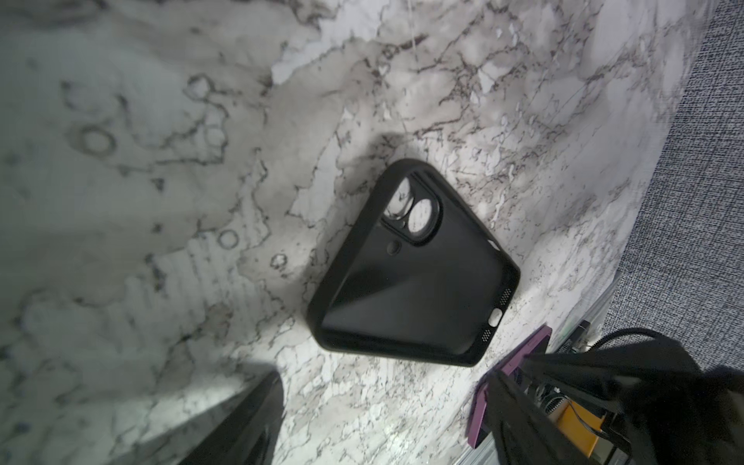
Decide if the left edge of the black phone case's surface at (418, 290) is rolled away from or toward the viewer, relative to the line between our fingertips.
toward the viewer

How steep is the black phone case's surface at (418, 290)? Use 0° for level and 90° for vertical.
1°

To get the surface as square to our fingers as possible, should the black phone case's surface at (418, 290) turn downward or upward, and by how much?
turn it downward by 3°

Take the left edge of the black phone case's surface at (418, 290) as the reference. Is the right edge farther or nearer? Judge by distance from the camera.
farther

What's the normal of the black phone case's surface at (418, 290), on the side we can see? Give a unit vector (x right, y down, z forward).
[0.57, 0.30, -0.77]

